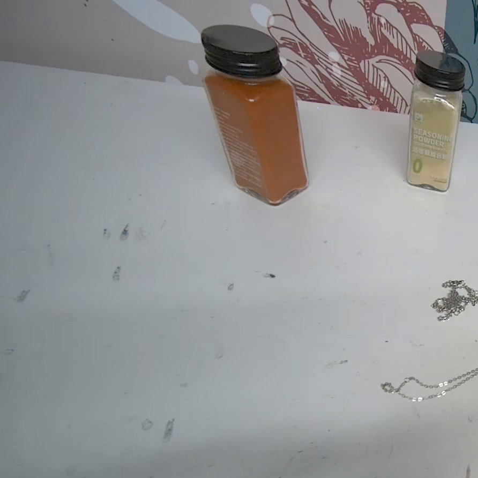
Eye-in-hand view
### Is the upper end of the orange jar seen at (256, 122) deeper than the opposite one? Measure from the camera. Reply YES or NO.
NO

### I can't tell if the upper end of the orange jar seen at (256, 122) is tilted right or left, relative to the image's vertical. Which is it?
left

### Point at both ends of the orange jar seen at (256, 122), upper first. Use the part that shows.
(233, 25) and (276, 204)

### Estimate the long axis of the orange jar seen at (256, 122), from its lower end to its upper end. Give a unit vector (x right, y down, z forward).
x=-0.20, y=-0.76, z=-0.62

